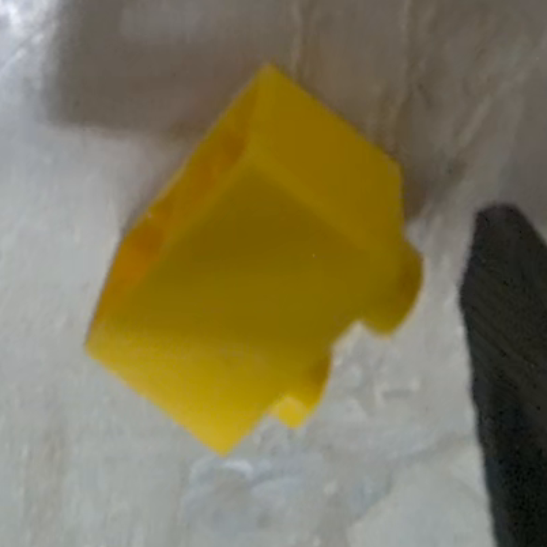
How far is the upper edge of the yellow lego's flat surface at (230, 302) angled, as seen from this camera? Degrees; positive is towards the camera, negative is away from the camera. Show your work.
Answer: Normal (right, down, forward): x=-0.08, y=0.67, z=-0.74
Result: 43
